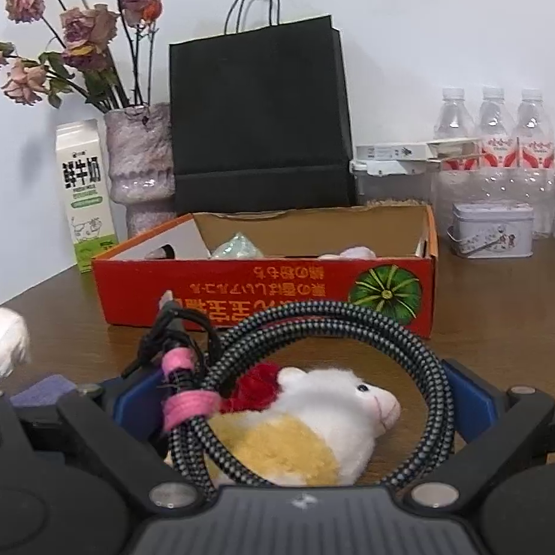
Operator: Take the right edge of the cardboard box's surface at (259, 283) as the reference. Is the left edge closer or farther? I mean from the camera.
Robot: farther
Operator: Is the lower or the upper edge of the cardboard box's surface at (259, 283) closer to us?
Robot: the upper edge
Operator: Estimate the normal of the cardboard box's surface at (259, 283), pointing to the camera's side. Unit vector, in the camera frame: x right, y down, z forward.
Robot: x=-0.29, y=0.37, z=-0.88
